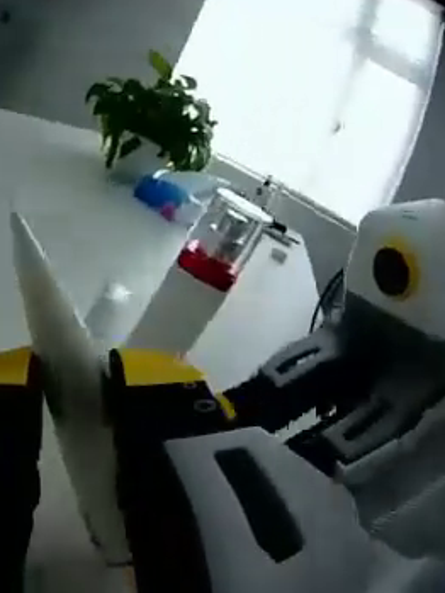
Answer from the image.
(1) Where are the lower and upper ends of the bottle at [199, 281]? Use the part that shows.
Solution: [145, 360] and [247, 199]
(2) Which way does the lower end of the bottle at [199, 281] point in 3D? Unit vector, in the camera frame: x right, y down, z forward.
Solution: x=-0.53, y=0.82, z=0.22
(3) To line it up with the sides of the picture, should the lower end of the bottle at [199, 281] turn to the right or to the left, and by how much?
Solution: Turn it 32 degrees right
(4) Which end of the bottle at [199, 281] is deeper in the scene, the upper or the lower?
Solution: Lower
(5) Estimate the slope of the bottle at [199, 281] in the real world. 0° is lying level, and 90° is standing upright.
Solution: 83 degrees
